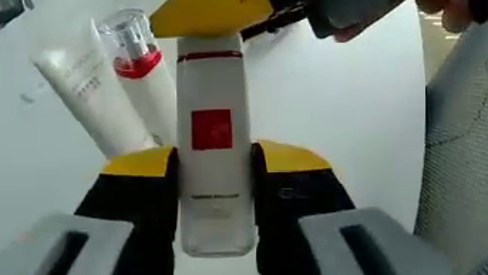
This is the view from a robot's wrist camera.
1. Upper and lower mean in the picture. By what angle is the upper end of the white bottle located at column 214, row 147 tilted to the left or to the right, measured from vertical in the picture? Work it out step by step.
Ends: upper column 209, row 36; lower column 218, row 256
Result: Left by 2 deg
